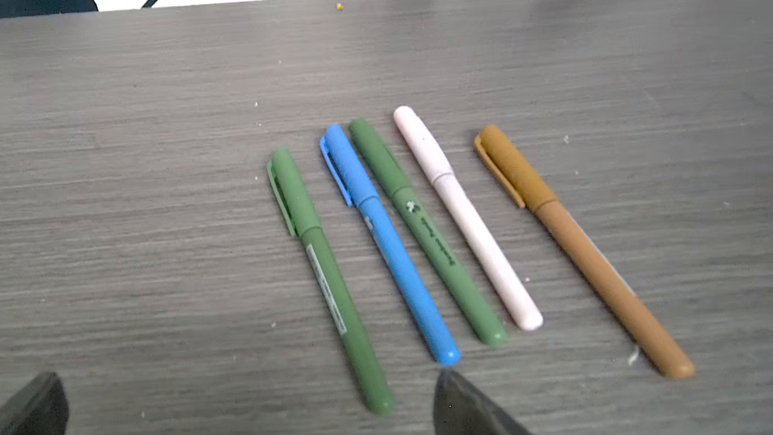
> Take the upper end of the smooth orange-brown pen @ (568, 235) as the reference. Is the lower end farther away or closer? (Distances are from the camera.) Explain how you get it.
Ends: lower (686, 377); upper (481, 130)
Axis, upper to lower (right, down, forward): (0.38, 0.79, -0.48)
Result: Closer
